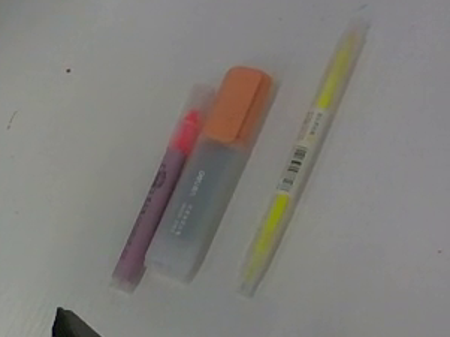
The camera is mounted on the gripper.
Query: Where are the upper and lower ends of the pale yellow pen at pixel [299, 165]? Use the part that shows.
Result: [361, 20] and [244, 294]
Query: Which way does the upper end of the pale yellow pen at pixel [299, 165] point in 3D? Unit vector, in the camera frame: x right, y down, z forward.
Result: [0.34, -0.87, 0.35]
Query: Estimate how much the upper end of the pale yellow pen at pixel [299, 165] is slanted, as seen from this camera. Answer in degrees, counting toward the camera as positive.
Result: -24
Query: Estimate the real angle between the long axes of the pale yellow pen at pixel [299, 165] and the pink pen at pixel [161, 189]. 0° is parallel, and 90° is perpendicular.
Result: 1 degree
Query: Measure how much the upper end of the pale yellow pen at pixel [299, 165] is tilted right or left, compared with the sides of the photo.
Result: 23 degrees right
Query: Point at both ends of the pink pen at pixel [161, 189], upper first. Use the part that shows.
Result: [205, 85] and [120, 286]
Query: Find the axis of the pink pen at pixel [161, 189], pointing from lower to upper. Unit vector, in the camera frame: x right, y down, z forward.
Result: [0.32, -0.88, 0.36]
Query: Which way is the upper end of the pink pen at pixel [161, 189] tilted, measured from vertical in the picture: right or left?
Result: right
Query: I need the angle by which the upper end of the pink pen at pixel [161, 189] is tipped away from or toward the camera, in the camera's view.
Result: 18 degrees away
